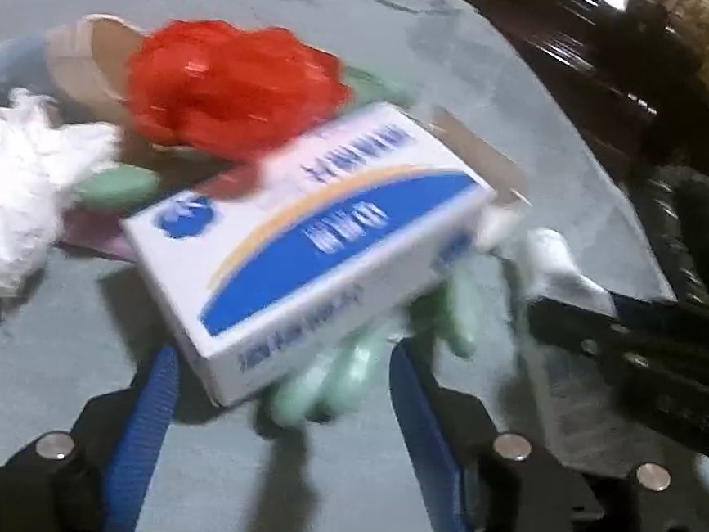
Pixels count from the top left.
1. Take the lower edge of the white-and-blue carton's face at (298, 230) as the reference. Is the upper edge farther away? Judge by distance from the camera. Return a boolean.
true
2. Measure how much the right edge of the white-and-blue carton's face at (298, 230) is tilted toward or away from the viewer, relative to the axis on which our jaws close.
toward the viewer by 1°
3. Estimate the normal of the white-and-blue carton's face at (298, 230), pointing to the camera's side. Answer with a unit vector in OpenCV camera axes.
x=0.10, y=-0.57, z=-0.81
